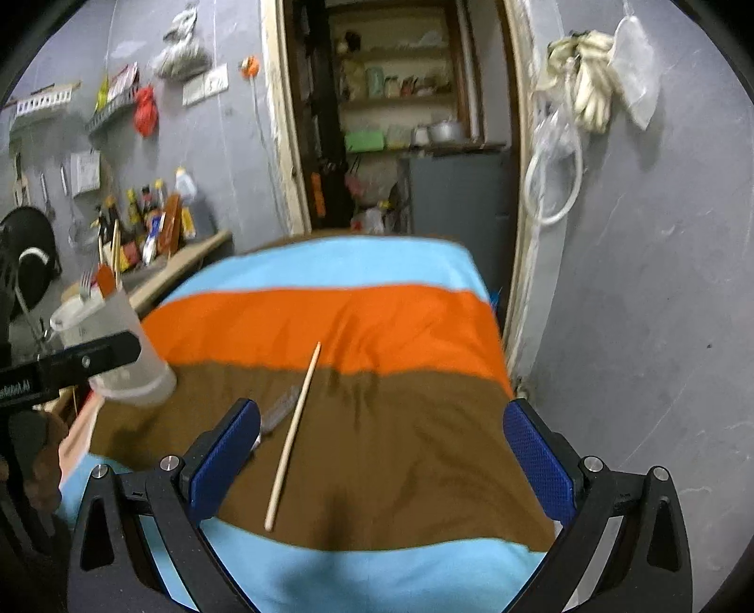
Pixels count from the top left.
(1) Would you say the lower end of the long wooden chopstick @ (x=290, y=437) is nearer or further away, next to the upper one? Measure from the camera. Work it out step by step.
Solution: Ends: lower (x=267, y=531); upper (x=319, y=342)
Axis, upper to lower (right, down, forward): x=-0.06, y=0.54, z=-0.84
Result: nearer
